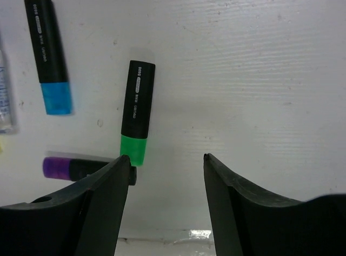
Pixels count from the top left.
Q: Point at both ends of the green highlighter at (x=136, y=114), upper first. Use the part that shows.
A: (x=142, y=61) and (x=131, y=166)
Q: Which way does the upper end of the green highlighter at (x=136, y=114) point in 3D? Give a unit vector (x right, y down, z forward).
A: [0.15, -0.95, -0.28]
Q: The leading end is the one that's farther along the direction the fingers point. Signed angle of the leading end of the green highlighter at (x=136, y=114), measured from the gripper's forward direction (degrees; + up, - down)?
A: 58
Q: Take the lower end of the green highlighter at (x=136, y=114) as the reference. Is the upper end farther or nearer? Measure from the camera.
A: nearer
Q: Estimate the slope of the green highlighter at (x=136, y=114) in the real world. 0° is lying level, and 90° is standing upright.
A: 3 deg
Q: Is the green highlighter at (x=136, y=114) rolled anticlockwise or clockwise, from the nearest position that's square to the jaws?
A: clockwise
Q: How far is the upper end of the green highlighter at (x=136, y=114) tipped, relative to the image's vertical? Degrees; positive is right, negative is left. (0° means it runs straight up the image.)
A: 6
